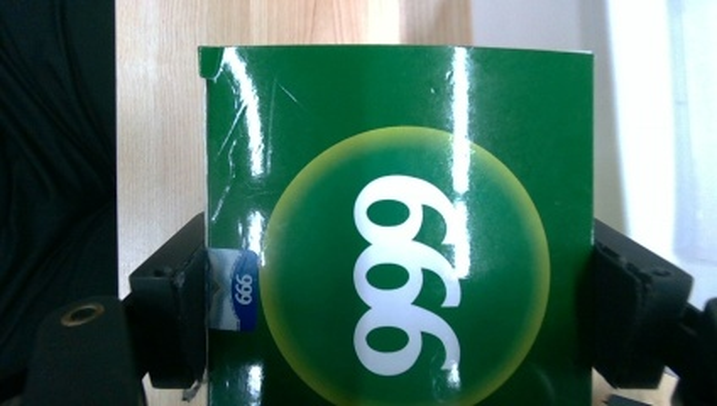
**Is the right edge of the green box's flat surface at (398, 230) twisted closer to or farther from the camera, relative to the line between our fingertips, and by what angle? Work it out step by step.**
Normal (right, down, forward): (0.01, 0.04, -1.00)
Line between the fingertips: (1.00, 0.01, 0.01)
Result: 0 degrees

